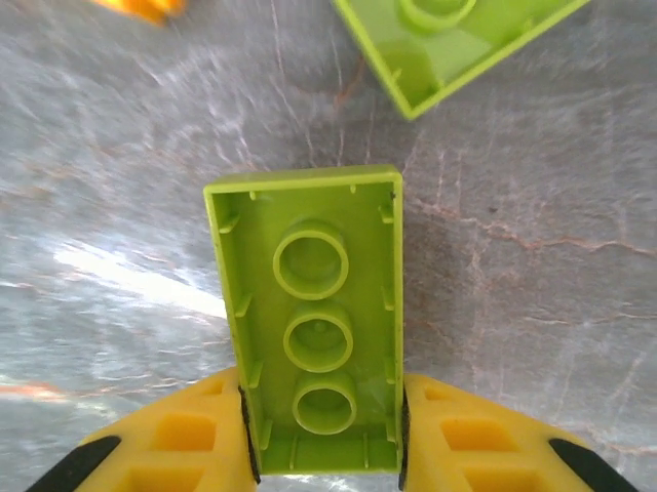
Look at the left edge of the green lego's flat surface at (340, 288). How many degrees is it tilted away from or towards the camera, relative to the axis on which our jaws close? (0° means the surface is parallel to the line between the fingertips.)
Away from the camera by 4°.
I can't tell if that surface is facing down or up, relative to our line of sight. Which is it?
Down.
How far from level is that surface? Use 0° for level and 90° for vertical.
3°.
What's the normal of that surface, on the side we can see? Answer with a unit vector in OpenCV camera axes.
x=-0.08, y=0.37, z=-0.93
